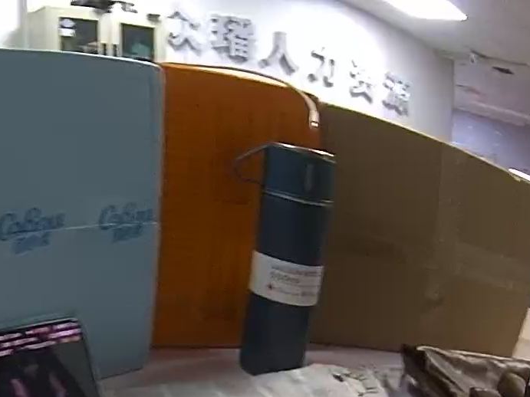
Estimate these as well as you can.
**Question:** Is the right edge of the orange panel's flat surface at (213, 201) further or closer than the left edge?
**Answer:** Further

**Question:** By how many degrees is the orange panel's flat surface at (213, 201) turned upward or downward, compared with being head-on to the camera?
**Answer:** Down by 7 degrees

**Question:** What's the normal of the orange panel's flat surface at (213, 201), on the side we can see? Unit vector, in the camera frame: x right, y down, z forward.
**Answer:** (0.46, 0.11, -0.88)

